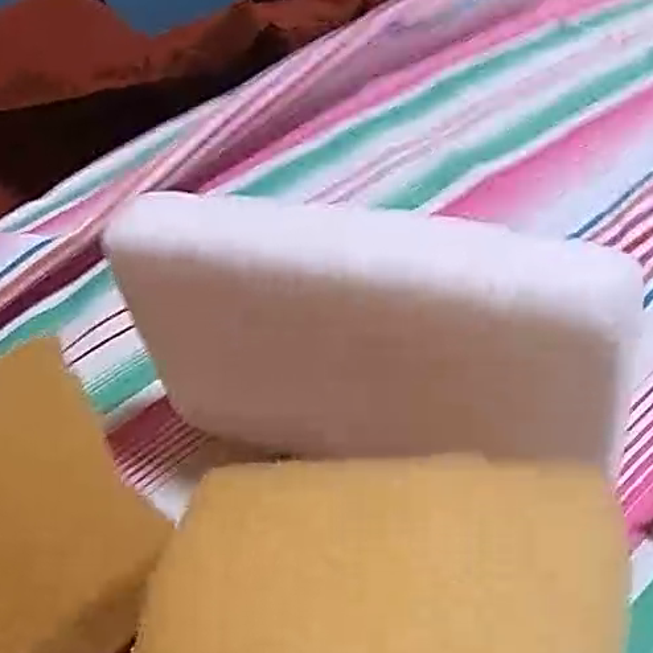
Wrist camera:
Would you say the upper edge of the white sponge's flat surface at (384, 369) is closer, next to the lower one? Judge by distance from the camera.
Yes
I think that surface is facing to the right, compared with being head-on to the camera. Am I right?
No
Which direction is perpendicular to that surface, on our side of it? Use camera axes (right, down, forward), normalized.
(-0.43, 0.62, -0.65)
